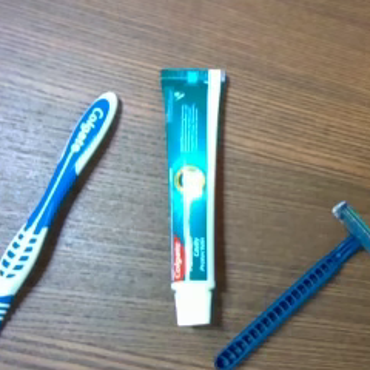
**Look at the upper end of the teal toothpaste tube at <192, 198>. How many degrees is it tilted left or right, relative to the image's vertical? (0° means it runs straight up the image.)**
0°

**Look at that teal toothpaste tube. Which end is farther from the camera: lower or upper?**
upper

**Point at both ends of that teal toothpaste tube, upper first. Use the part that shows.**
<191, 66> and <193, 325>

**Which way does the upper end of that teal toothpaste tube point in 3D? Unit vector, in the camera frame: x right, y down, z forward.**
(0.02, -0.95, 0.31)

